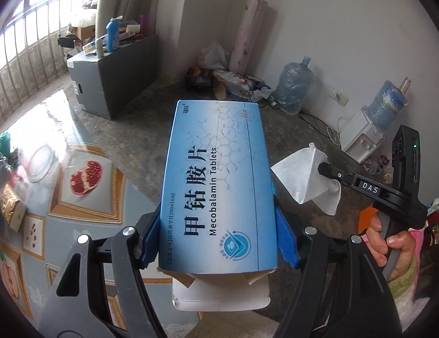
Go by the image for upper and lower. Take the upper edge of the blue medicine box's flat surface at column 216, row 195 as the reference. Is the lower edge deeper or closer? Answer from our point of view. Closer
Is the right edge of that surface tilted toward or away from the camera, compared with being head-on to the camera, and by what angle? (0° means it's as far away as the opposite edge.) Away from the camera by 3 deg
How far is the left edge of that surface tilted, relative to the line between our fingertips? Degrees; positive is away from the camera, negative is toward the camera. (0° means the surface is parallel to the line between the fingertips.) -4
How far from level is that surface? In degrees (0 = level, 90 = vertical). 9 deg
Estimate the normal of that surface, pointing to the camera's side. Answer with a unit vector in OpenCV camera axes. x=0.07, y=-0.46, z=-0.89
